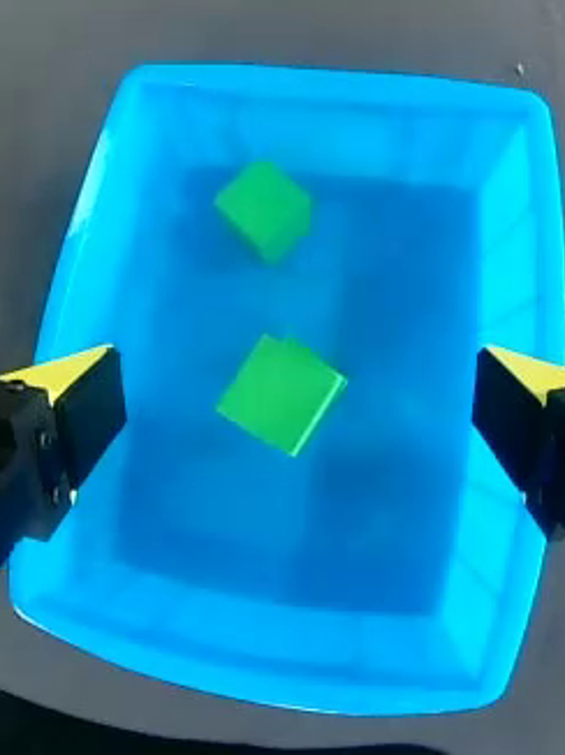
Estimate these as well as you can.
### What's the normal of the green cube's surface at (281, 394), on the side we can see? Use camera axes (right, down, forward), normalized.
[-0.11, -0.06, -0.99]

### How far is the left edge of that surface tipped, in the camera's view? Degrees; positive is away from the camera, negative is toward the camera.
6

